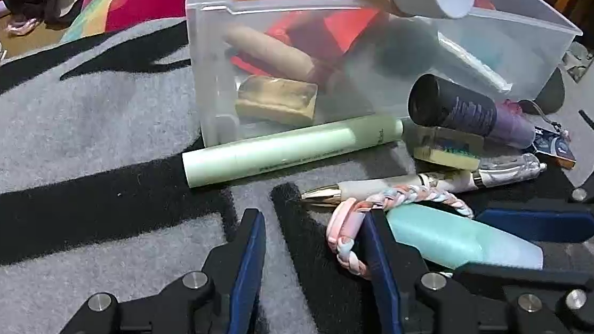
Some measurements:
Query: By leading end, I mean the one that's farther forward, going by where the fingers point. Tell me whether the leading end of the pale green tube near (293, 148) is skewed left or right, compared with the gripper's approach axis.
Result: Right
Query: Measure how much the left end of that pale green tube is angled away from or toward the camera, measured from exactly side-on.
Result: 17 degrees toward the camera
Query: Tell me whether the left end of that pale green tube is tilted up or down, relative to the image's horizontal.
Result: Down
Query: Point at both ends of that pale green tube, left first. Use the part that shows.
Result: (185, 173) and (401, 122)
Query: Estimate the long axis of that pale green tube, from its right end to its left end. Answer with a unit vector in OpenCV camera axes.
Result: x=-0.93, y=0.24, z=-0.26
